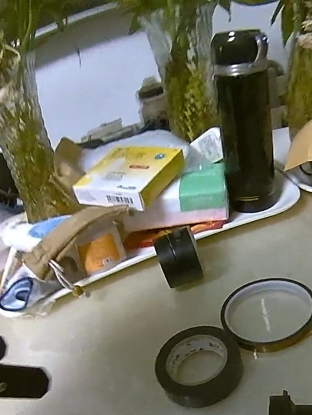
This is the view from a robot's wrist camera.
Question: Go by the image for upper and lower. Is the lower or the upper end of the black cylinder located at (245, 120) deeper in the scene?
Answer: The lower end

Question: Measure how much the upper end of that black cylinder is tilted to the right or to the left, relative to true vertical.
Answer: To the right by 1°

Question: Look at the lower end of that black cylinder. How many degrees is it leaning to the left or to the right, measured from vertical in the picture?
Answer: To the right by 6°

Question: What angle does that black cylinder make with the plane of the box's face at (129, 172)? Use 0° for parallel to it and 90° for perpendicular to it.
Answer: 79°

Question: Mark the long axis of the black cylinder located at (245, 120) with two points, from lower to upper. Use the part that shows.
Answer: (255, 211) and (235, 30)

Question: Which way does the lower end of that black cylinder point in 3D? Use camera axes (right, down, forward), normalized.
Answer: [0.27, 0.87, 0.41]

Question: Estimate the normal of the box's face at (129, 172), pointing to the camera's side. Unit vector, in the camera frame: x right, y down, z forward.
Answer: [-0.25, -0.78, -0.58]

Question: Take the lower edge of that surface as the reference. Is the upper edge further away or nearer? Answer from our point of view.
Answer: Further away

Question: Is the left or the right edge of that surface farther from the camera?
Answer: The left edge

